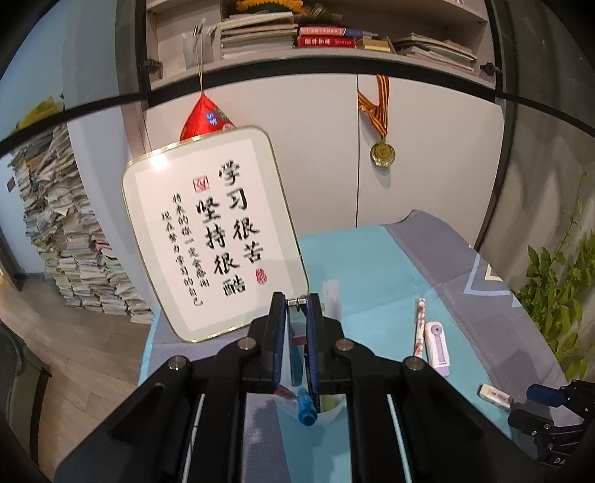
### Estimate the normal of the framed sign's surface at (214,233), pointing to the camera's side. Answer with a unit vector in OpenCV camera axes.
x=0.34, y=0.12, z=-0.93

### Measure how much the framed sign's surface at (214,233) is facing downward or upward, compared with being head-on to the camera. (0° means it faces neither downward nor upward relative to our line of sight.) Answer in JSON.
{"direction": "down", "degrees": 5}

